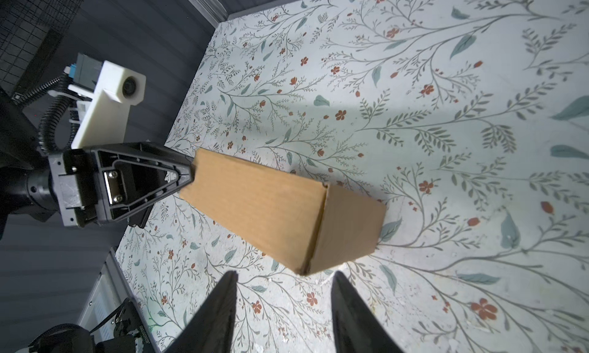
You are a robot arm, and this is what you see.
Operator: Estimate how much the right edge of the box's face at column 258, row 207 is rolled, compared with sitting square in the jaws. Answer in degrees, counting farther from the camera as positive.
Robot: -36
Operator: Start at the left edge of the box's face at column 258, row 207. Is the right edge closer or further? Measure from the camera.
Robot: closer
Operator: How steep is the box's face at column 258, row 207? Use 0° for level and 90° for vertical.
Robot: 5°
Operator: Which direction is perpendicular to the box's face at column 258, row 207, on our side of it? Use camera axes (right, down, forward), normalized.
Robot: (-0.54, -0.18, -0.82)
